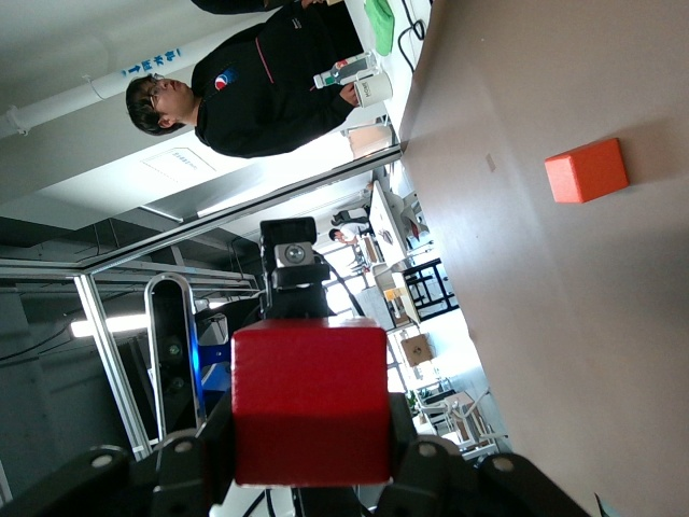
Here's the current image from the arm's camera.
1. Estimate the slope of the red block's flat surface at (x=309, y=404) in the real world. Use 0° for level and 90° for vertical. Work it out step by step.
Normal (right, down, forward): x=-0.04, y=-0.07, z=-1.00
Up: x=-0.94, y=0.34, z=0.02
Result: 89°.
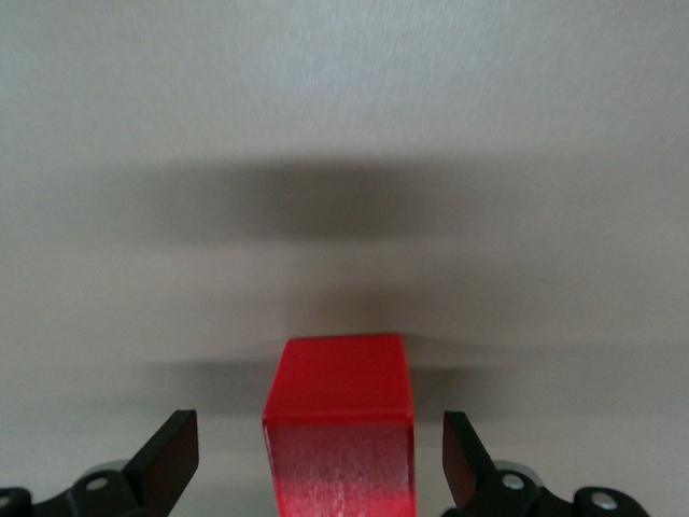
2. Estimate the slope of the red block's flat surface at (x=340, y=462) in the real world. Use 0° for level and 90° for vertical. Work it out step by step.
Normal (right, down, forward): x=-0.03, y=0.31, z=-0.95
Up: x=-0.03, y=0.34, z=-0.94
Result: 2°.
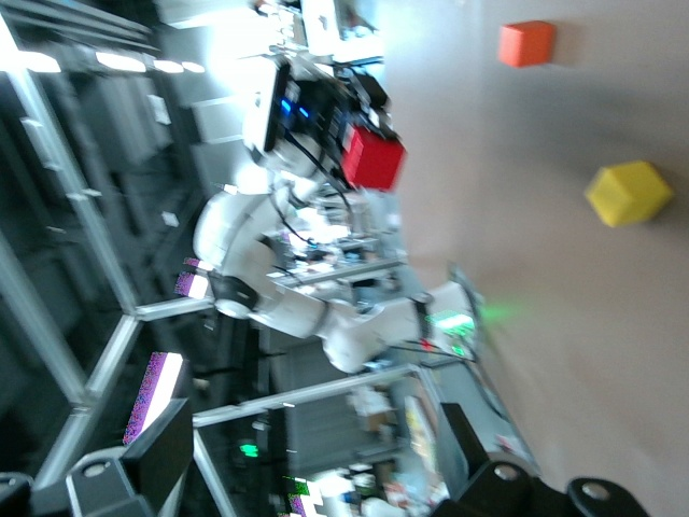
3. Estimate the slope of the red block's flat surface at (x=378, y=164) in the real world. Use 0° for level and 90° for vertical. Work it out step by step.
Normal (right, down, forward): x=0.21, y=0.61, z=-0.76
Up: x=-0.98, y=0.20, z=-0.07
Result: 88°.
